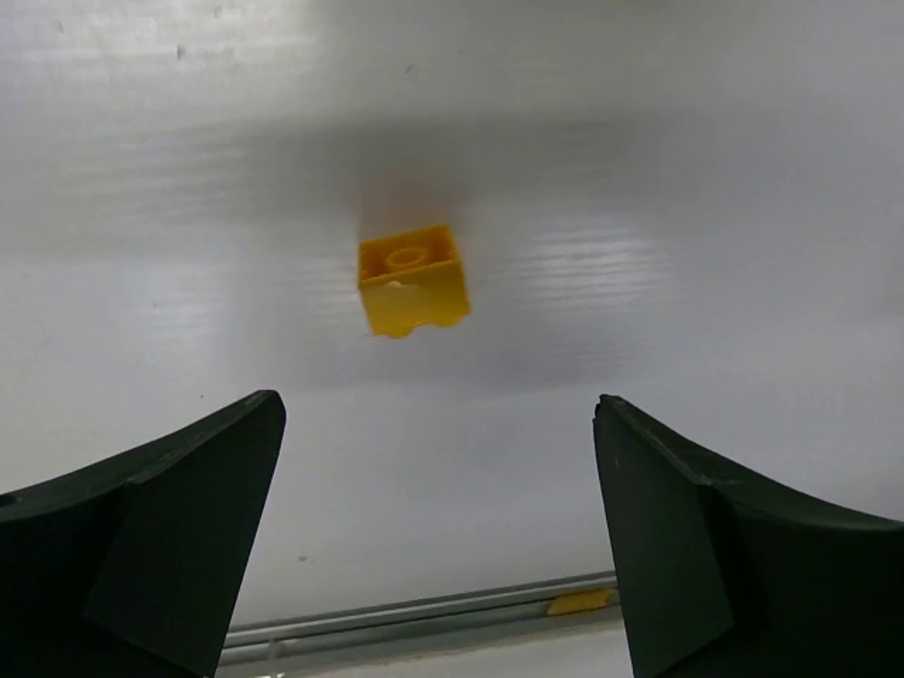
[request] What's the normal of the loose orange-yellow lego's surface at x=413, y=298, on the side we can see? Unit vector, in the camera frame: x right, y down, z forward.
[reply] (0.15, 0.50, -0.85)
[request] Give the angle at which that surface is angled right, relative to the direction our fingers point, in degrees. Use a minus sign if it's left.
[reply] 10
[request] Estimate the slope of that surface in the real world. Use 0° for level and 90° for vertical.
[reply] 1°
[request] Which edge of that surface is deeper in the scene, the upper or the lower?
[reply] the lower edge
